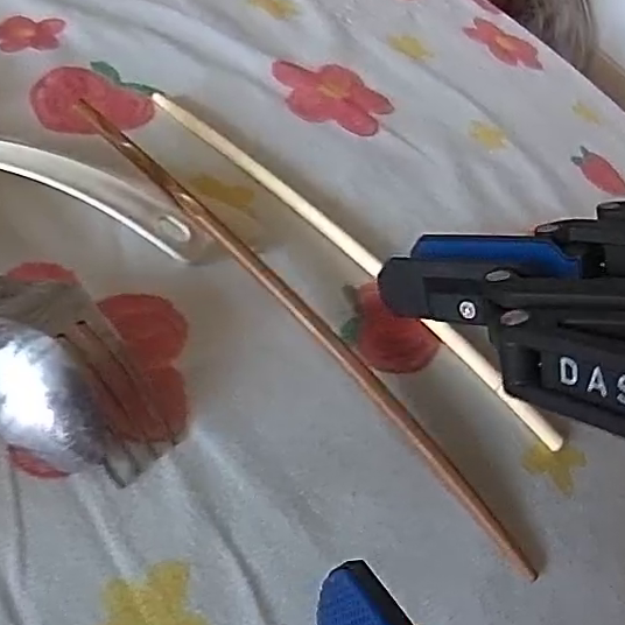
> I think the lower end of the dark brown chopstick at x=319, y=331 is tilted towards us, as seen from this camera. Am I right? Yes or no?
Yes
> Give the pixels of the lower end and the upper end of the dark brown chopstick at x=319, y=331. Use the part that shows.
x=534, y=580 and x=77, y=104
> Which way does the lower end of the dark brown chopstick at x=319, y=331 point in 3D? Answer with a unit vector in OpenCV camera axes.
(0.67, 0.67, -0.32)
